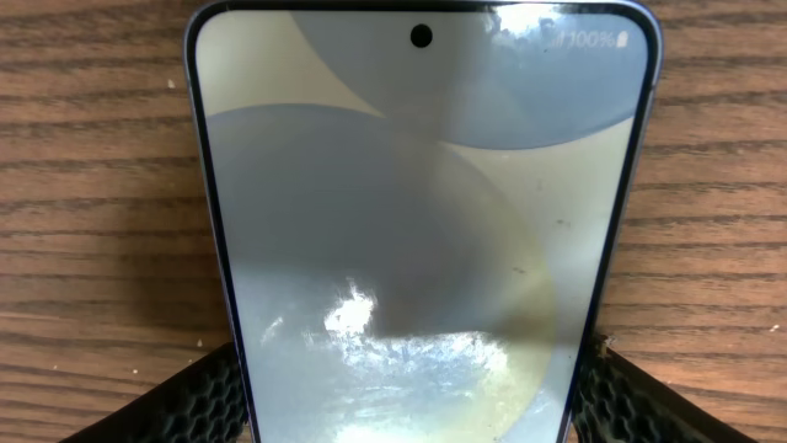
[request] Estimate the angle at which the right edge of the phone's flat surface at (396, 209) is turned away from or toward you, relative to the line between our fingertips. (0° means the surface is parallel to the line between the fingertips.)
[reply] 0°
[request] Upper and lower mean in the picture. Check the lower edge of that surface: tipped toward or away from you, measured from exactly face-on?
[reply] away
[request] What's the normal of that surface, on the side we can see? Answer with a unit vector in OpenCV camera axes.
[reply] (-0.01, 0.39, -0.92)
